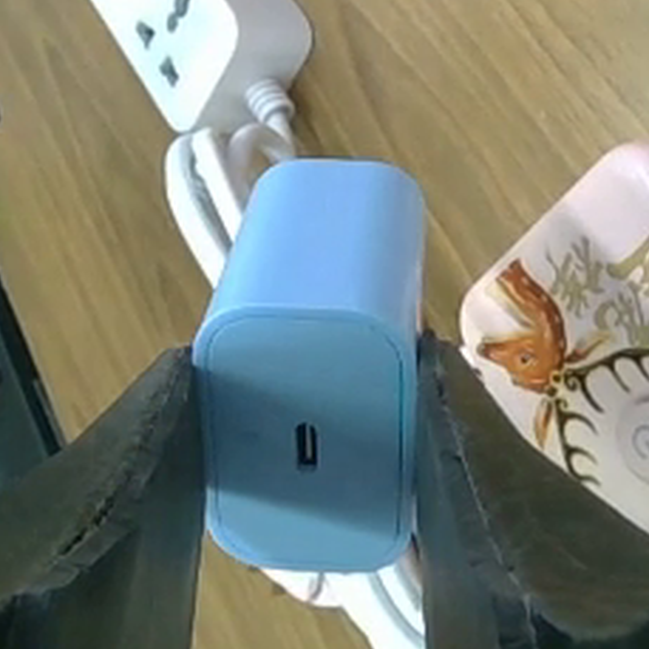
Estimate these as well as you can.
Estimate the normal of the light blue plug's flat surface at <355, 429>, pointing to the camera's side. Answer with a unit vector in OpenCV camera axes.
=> x=-0.10, y=0.41, z=-0.91
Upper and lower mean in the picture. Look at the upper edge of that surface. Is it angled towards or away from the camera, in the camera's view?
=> towards
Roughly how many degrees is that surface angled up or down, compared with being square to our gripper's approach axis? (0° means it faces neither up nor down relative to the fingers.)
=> up by 31 deg
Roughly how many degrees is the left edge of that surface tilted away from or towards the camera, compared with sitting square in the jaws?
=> away by 4 deg
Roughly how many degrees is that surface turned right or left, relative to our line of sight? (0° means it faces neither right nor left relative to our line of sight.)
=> left by 5 deg
